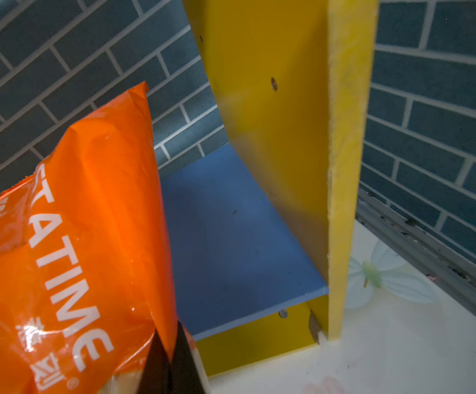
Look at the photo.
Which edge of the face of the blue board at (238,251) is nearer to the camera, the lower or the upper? lower
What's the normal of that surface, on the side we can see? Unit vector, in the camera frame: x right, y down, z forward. x=-0.24, y=-0.64, z=-0.73
